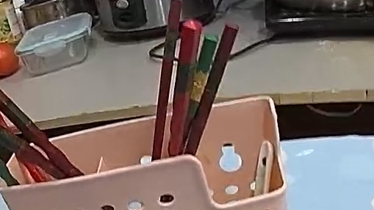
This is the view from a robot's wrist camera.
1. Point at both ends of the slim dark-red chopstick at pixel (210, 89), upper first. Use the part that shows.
(233, 24) and (188, 154)
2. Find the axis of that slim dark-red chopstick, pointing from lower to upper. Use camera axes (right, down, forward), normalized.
(0.27, -0.85, -0.45)
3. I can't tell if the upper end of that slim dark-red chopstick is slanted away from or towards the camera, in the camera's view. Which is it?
towards the camera
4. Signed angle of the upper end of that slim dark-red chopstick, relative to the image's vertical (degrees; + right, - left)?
19
